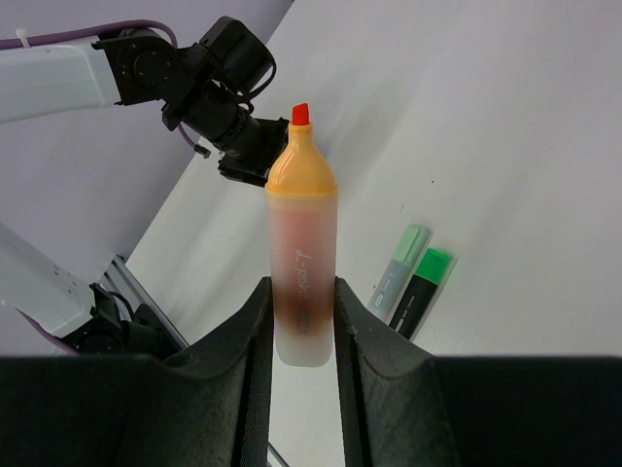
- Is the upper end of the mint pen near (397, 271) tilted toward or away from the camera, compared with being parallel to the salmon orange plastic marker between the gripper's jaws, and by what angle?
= Away by 35°.
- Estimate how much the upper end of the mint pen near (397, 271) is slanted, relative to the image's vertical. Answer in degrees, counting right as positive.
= 28
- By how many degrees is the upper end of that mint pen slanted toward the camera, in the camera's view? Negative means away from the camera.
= -7
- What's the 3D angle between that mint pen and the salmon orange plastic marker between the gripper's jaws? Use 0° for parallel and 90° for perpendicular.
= 41°.
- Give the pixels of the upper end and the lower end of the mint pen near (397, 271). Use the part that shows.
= (421, 226) and (374, 315)
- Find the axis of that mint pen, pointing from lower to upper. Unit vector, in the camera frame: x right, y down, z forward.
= x=0.48, y=-0.87, z=0.10
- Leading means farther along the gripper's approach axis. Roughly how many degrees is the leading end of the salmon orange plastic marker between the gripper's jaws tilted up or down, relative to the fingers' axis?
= Up by 64°.
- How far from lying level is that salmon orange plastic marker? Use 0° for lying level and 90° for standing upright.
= 41°.
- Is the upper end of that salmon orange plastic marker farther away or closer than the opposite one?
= Closer.
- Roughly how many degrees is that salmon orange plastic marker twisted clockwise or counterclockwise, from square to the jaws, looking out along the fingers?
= 0°.
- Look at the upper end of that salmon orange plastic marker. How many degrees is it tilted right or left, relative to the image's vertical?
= Left by 1°.
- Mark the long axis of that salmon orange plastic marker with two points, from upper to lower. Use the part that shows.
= (302, 104) and (304, 366)
